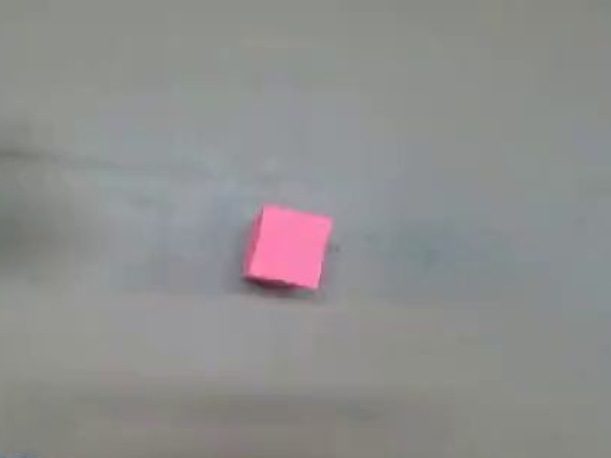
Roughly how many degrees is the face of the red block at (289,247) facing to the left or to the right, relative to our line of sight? Right by 6°.
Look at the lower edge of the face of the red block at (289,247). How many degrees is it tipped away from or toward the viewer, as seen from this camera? Toward by 3°.
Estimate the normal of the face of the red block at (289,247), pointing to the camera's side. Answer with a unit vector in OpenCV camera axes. [0.14, -0.08, -0.99]
